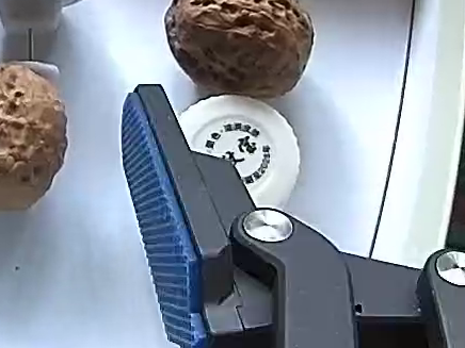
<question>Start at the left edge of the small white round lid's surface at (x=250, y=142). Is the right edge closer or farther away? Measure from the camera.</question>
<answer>farther away</answer>
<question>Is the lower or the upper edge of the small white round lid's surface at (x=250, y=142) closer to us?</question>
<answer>the lower edge</answer>
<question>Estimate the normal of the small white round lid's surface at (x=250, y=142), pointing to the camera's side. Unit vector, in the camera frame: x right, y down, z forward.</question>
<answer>(0.13, -0.30, -0.95)</answer>
